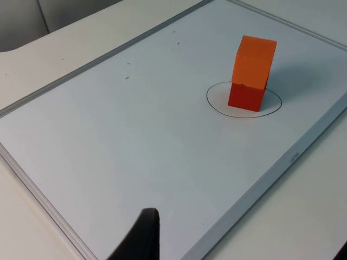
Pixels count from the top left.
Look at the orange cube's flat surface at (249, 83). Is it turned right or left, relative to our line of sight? left
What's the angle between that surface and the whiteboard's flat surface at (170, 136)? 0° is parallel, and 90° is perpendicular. 90°
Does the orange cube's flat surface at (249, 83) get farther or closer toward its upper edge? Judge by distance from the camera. closer
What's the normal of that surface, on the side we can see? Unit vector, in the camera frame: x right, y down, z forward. (-0.33, 0.71, -0.62)
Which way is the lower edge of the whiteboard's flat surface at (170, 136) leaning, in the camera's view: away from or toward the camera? toward
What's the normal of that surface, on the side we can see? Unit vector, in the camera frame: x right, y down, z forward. (-0.04, -0.67, -0.74)
